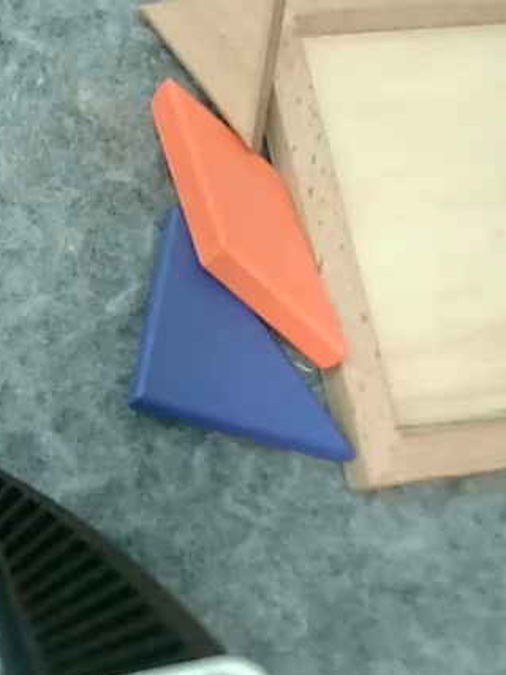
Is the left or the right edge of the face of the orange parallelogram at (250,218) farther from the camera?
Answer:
Right
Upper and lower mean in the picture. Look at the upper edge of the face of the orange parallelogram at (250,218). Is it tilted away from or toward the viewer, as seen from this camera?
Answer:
Away
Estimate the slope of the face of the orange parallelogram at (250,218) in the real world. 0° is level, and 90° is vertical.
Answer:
28 deg
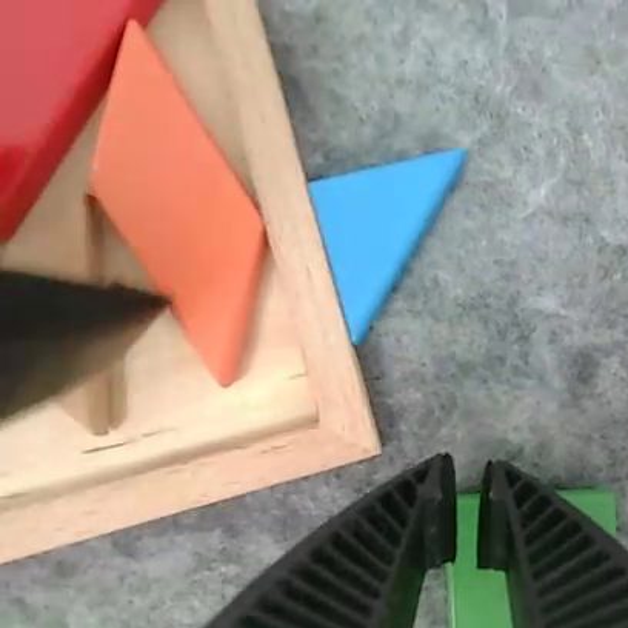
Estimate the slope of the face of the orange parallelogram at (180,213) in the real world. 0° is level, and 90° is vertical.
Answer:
6 deg
